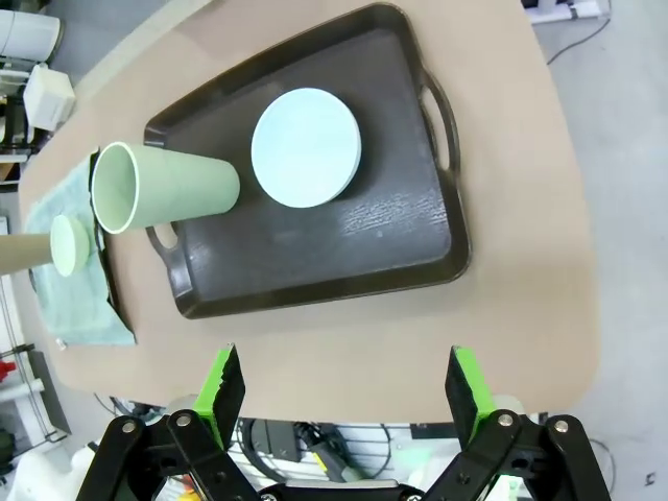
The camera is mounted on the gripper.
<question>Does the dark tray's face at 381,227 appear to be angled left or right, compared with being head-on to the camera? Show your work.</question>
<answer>Normal (right, down, forward): x=-0.41, y=0.13, z=-0.90
Result: left</answer>
